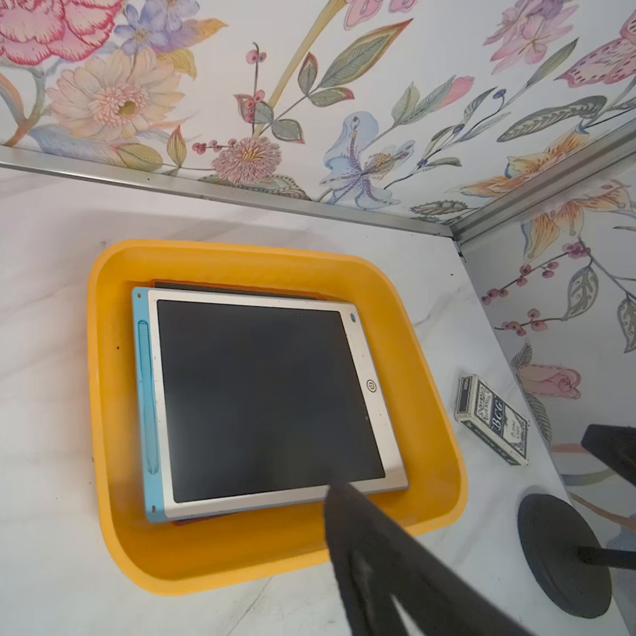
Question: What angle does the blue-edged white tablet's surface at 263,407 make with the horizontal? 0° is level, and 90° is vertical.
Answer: 1°

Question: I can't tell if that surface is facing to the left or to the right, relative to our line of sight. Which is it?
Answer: to the right

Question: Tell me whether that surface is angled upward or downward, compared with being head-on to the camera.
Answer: upward

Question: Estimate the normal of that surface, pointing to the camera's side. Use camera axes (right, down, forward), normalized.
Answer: x=0.65, y=-0.38, z=-0.66

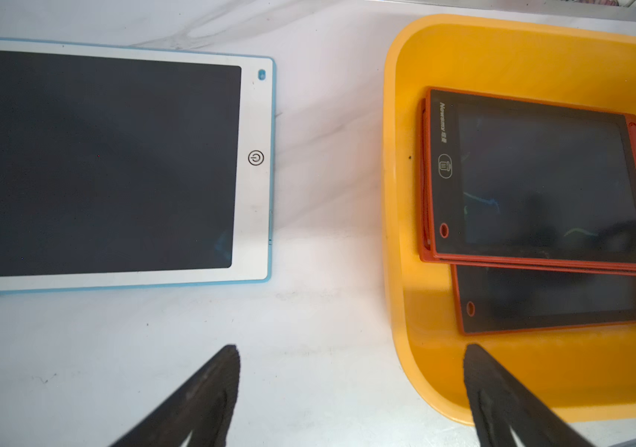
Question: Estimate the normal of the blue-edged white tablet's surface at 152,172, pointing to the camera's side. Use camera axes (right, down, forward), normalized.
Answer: x=-0.01, y=-0.16, z=-0.99

